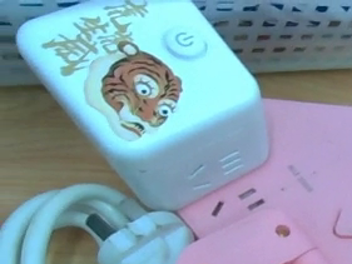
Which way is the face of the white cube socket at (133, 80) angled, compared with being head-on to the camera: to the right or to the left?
left
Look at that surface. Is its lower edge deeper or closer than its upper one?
closer
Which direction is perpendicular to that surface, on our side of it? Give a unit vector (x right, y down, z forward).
(-0.15, -0.45, -0.88)
